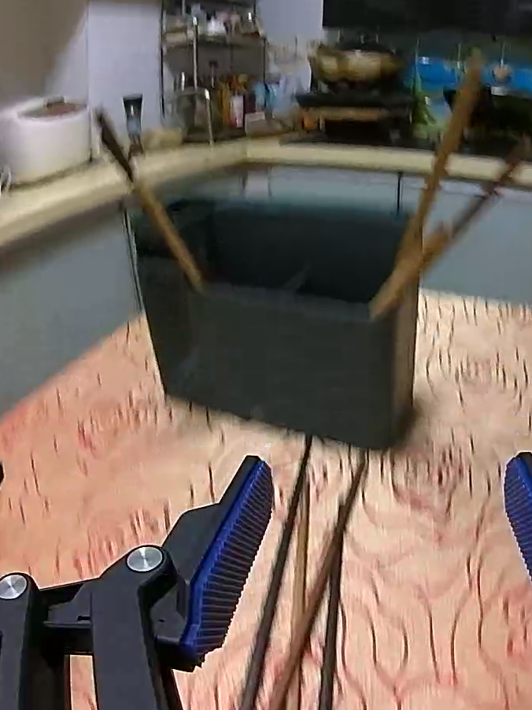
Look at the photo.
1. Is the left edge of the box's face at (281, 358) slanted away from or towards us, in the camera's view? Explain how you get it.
Normal (right, down, forward): (-0.49, 0.49, -0.72)
Result: Away.
